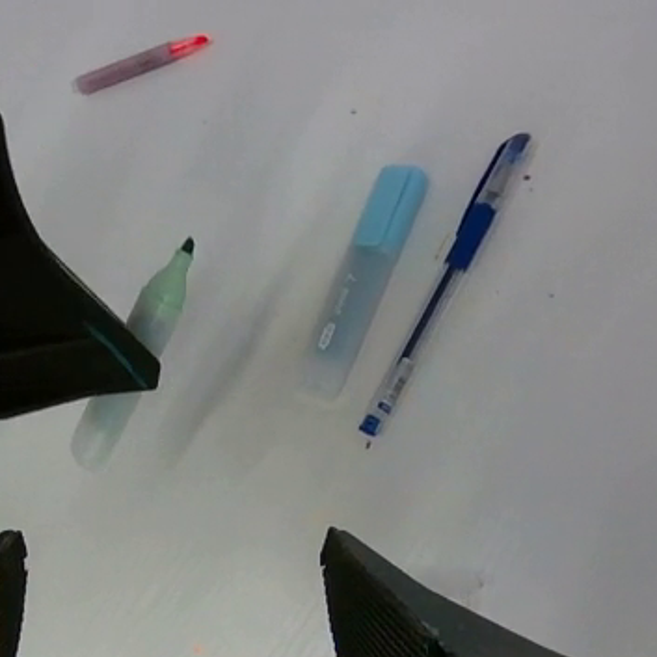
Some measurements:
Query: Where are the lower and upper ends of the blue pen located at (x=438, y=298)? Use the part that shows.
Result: (x=363, y=444) and (x=522, y=132)
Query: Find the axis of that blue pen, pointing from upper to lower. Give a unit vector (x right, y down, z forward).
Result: [-0.43, 0.88, -0.21]
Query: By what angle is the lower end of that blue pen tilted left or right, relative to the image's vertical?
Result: Left by 27 deg.
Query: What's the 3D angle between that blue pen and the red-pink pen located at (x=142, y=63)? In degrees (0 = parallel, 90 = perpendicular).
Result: 64 deg.
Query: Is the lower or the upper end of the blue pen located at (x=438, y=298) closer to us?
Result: The lower end.
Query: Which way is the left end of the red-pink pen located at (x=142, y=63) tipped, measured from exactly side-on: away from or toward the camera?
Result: Away from the camera.
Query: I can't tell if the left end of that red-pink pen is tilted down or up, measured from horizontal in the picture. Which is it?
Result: Down.
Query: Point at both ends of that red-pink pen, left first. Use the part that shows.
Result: (x=75, y=88) and (x=210, y=38)
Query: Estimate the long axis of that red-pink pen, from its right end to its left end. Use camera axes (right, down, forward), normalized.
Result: [-0.94, 0.10, 0.32]
